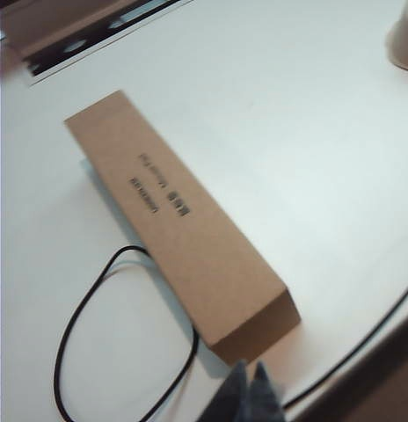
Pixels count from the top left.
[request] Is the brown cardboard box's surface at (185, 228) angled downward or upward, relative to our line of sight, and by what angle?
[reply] 32° upward
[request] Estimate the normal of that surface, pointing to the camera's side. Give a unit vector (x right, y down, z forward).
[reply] x=-0.30, y=-0.54, z=-0.79
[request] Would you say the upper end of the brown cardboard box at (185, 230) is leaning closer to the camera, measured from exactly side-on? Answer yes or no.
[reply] no
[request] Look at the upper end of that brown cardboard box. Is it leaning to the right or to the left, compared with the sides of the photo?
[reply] to the left
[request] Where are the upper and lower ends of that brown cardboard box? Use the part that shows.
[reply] (95, 103) and (268, 347)
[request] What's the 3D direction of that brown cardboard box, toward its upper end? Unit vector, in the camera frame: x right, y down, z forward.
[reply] x=-0.47, y=-0.63, z=0.61
